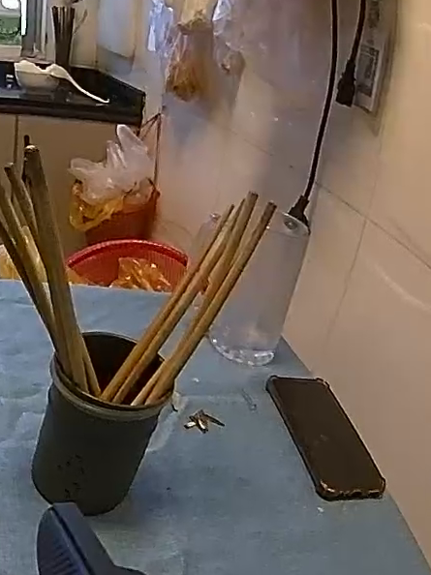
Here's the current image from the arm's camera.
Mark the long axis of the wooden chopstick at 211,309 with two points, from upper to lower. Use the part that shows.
274,202 and 141,412
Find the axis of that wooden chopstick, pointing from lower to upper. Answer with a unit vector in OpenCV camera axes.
x=0.56, y=-0.82, z=0.11
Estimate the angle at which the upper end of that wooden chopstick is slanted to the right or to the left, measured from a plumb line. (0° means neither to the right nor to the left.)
right by 18 degrees
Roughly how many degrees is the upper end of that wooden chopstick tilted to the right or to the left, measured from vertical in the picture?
right by 32 degrees
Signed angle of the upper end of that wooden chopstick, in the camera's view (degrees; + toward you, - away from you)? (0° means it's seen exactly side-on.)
-4
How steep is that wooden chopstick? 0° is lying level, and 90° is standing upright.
58 degrees
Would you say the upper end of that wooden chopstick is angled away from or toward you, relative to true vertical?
away
